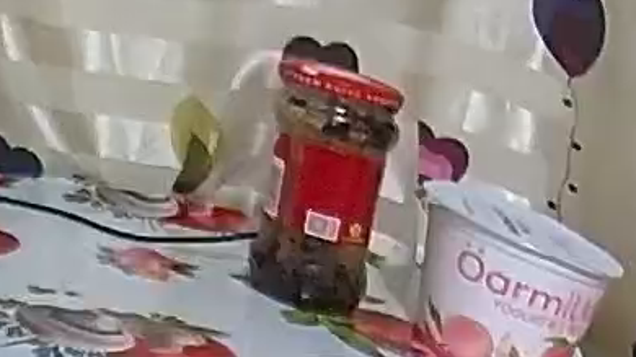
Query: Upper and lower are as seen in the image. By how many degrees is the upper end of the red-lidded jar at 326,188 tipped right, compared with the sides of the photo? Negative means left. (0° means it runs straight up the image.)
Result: 10
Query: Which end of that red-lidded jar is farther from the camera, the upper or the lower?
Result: The lower end
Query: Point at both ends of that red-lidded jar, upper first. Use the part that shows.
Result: 345,67 and 302,309
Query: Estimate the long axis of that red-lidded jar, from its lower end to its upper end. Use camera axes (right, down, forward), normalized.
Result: (0.22, -0.95, -0.21)
